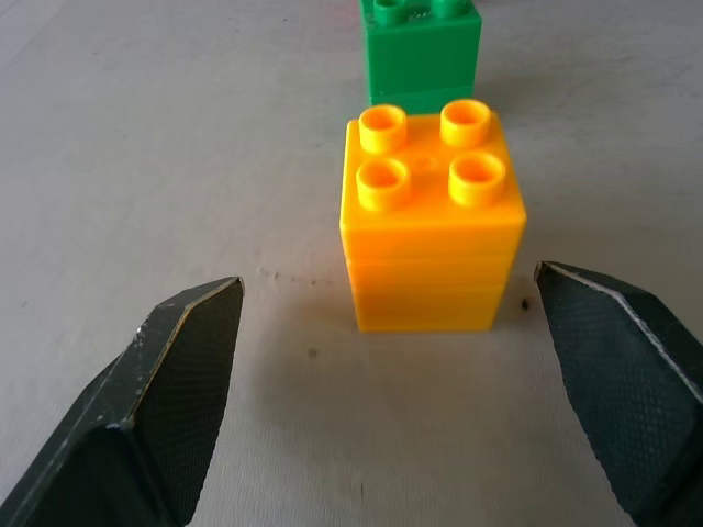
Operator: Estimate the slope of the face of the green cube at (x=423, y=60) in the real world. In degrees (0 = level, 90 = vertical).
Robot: 87°
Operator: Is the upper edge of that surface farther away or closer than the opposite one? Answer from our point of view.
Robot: Closer
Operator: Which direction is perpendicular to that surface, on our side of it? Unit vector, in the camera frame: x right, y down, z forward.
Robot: (0.02, 0.84, -0.55)
